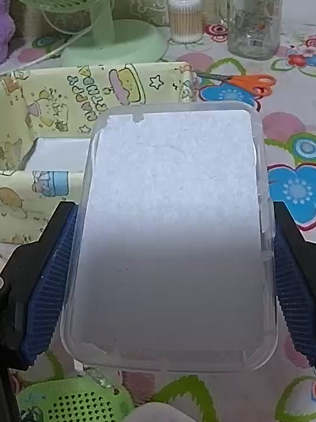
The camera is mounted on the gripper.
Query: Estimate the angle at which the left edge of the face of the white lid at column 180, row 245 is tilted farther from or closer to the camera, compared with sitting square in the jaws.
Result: farther by 7°
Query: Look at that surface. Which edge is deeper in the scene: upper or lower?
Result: upper
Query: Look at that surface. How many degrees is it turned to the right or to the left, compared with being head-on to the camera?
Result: left by 6°
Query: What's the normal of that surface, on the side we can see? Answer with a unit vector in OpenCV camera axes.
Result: [-0.16, -0.36, -0.92]
